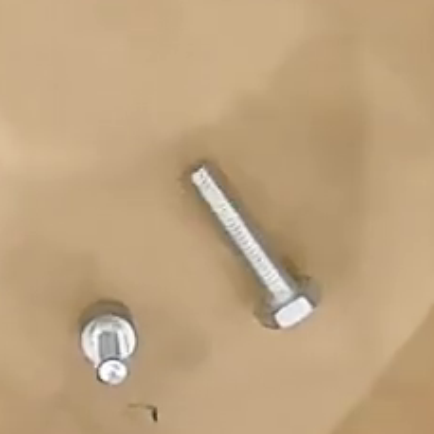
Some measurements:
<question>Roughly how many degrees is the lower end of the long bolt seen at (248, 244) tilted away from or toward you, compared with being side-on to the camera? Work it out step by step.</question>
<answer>Ends: lower (302, 323); upper (194, 165)
Axis, upper to lower (right, down, forward): [0.55, 0.80, 0.21]
Result: away from me by 15 degrees</answer>
